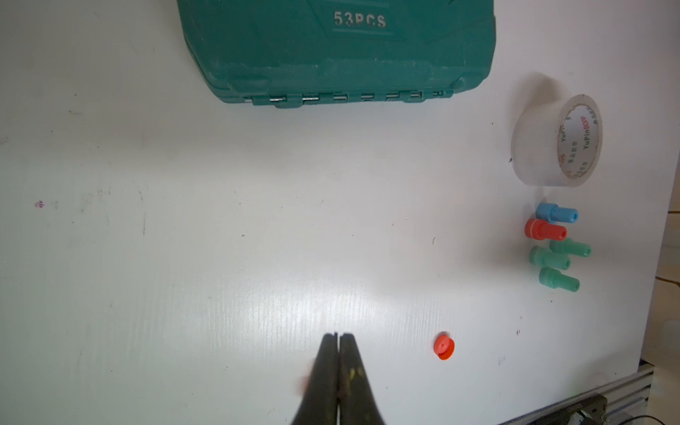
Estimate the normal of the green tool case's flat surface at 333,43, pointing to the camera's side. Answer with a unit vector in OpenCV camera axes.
[0.34, 0.10, -0.94]
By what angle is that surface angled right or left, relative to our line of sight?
21 degrees right.
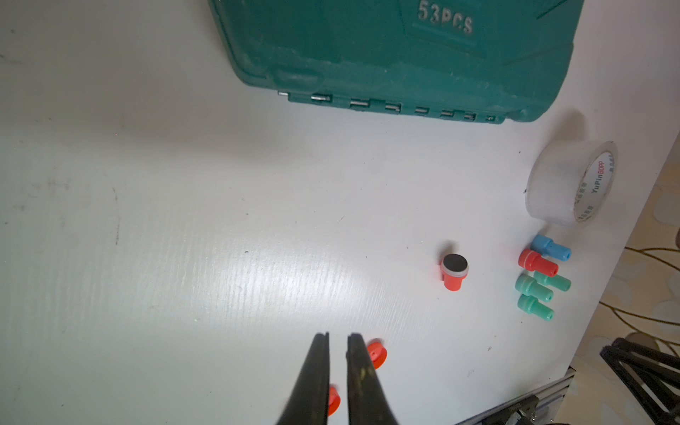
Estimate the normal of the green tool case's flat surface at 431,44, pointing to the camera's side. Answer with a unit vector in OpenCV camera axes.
[0.42, 0.27, -0.87]
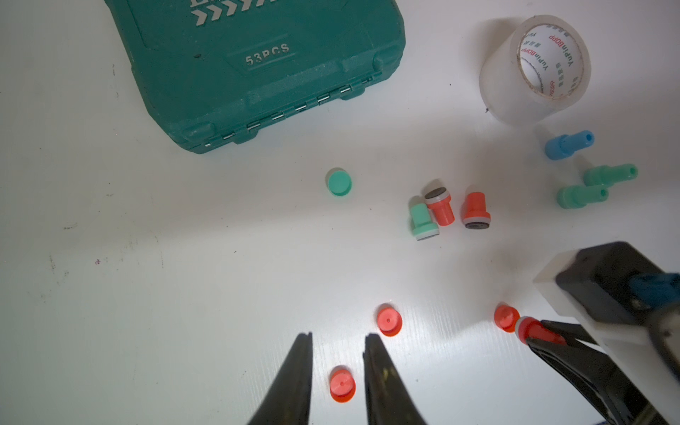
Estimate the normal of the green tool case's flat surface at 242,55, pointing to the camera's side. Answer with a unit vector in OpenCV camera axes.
[0.10, -0.09, -0.99]
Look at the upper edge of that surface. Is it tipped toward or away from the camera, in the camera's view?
Away.
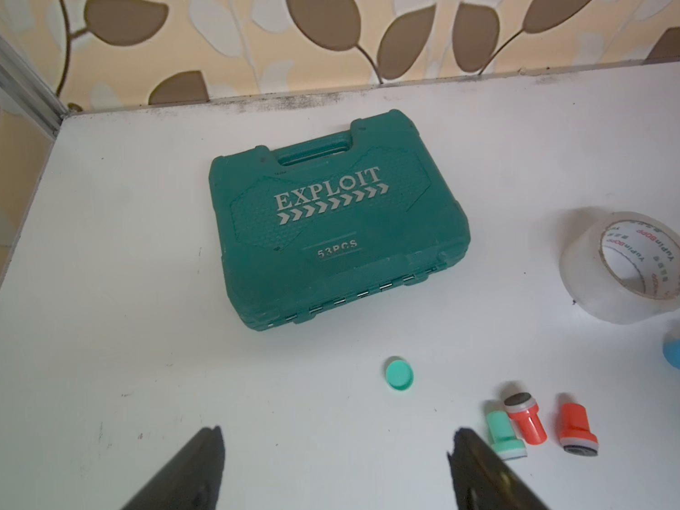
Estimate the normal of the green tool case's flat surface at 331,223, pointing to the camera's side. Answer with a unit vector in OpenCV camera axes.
[-0.03, -0.47, -0.88]
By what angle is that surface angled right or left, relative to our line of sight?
4 degrees left.
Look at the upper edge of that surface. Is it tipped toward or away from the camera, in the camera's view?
Away.
